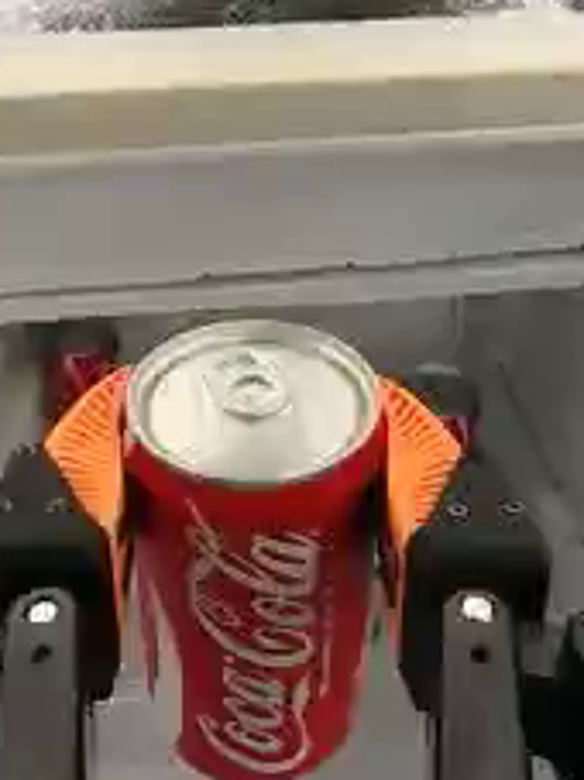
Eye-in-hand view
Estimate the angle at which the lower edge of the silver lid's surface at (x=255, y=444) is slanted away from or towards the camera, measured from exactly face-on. 40° towards
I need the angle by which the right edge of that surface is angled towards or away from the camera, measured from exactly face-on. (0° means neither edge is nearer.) 0°
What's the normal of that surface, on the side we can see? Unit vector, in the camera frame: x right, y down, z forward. [0.02, -0.70, -0.72]
